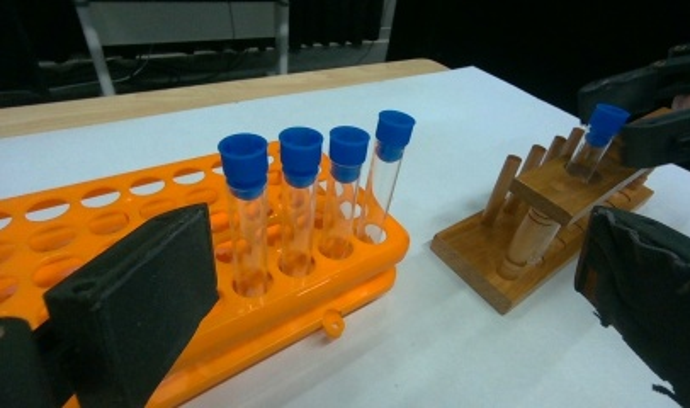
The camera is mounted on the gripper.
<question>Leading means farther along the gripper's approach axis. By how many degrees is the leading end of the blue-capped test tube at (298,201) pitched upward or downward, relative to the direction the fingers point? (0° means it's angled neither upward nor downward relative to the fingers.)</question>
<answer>down by 66°</answer>
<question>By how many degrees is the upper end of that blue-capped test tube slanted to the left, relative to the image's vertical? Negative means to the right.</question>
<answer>-3</answer>
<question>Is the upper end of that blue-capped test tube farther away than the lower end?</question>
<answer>no</answer>
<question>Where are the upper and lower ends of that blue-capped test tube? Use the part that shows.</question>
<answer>(302,126) and (295,276)</answer>
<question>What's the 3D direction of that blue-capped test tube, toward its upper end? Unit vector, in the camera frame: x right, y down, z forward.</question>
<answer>[0.12, -0.74, -0.66]</answer>
